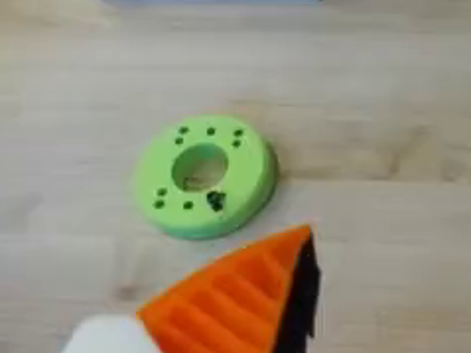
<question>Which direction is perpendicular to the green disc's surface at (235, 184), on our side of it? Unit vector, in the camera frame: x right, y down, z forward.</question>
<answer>[-0.32, -0.49, -0.81]</answer>
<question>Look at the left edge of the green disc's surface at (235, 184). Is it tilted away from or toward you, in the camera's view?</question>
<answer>Away from me.</answer>
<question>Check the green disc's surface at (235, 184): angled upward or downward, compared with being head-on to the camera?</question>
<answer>Upward.</answer>
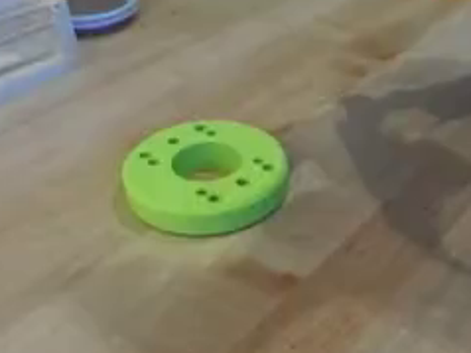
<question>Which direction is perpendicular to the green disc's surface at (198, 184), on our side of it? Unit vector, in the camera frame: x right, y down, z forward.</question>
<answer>[-0.08, -0.77, -0.63]</answer>
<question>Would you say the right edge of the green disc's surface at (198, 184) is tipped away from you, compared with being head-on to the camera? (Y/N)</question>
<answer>N</answer>
